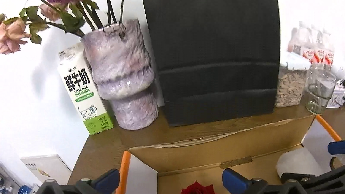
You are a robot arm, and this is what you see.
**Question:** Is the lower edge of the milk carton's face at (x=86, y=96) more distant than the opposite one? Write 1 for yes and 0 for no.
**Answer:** 1

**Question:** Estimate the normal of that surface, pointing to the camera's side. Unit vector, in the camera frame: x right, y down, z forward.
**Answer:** (0.25, 0.40, -0.88)

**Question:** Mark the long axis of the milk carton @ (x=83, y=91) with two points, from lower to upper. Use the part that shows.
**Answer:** (x=102, y=132) and (x=67, y=48)

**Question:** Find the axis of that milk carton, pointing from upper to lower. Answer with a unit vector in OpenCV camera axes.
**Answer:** (0.18, 0.89, 0.43)

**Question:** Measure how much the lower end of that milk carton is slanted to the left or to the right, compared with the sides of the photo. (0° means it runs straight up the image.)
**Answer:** right by 23°

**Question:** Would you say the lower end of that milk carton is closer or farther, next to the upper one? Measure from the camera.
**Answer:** farther

